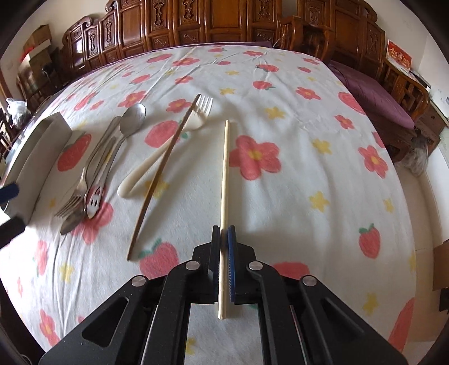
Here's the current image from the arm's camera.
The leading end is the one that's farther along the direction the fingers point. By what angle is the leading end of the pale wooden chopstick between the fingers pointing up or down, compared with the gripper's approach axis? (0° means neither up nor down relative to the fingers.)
Up by 47 deg.
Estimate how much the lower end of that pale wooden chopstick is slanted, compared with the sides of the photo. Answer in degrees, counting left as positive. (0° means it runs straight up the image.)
1
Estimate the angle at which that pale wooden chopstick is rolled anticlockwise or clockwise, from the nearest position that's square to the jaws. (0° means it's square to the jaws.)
Clockwise by 1 deg.
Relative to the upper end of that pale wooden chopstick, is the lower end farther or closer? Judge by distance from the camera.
Closer.
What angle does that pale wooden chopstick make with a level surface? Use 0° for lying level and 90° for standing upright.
1 deg.
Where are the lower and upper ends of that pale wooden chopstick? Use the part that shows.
(222, 319) and (226, 120)
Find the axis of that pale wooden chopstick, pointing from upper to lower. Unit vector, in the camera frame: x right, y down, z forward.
(-0.02, 0.86, -0.51)
